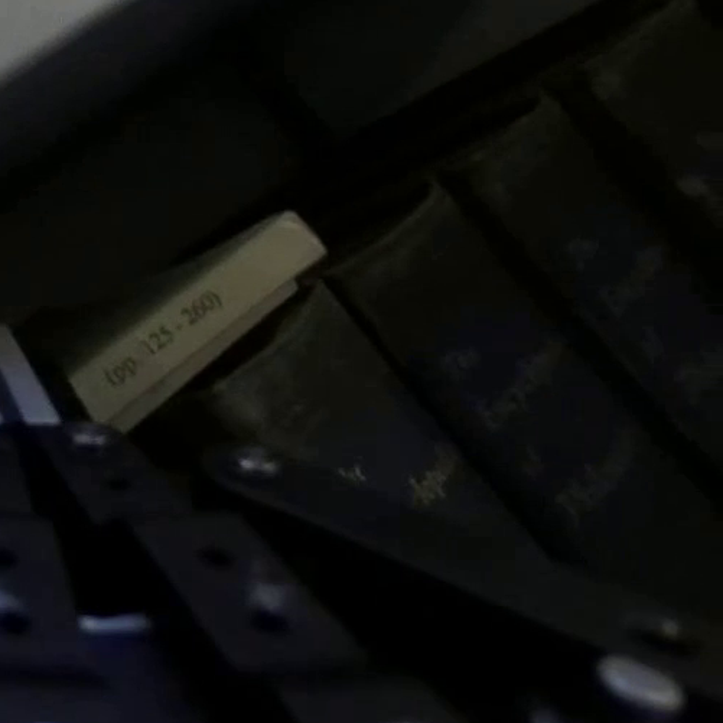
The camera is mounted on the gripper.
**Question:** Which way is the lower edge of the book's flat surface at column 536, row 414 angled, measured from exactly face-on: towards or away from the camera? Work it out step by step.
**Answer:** Normal (right, down, forward): x=0.66, y=-0.20, z=-0.73
Result: Towards

